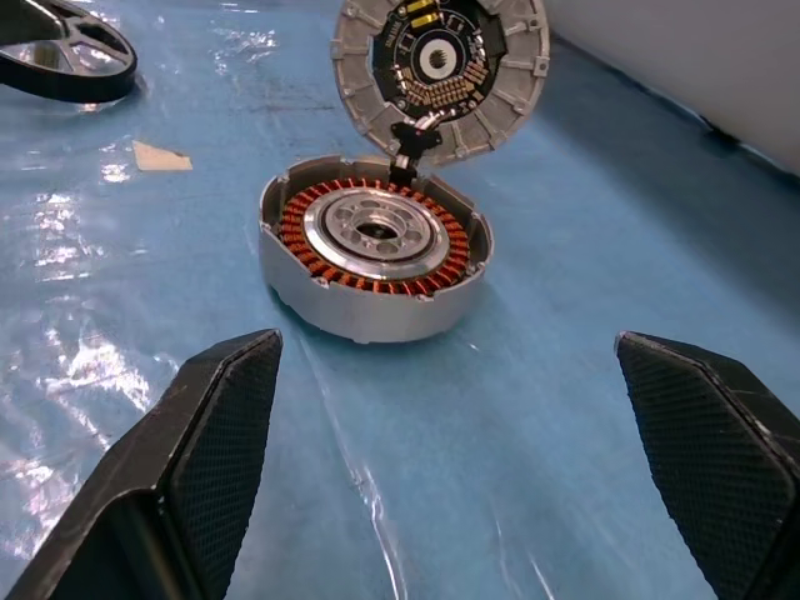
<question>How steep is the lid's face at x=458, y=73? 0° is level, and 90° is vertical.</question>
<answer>74 deg</answer>
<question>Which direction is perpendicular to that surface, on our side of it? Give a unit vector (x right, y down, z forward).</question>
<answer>x=-0.18, y=0.42, z=-0.89</answer>
